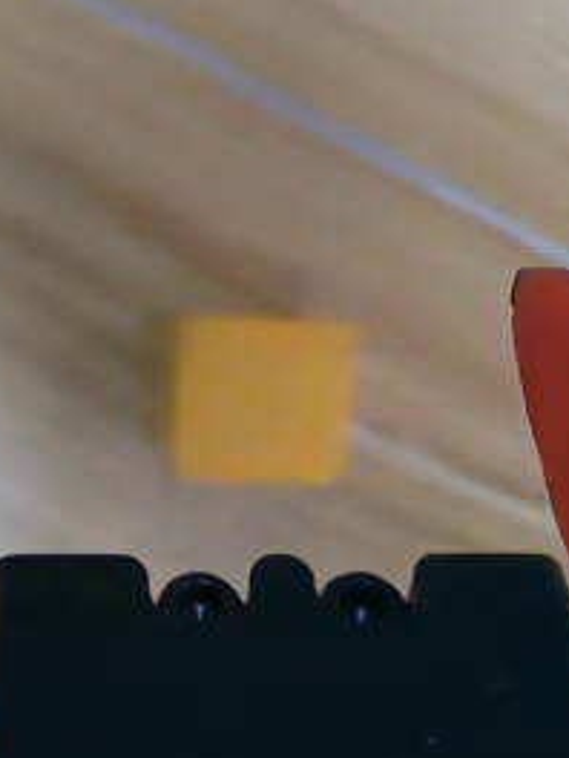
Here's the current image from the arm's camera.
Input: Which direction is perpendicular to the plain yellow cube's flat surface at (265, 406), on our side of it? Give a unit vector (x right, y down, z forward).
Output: [0.20, 0.11, -0.97]
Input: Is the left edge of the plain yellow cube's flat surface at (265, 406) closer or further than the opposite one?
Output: closer
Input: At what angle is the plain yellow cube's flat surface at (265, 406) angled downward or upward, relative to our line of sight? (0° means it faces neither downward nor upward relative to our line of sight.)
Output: down by 8 degrees
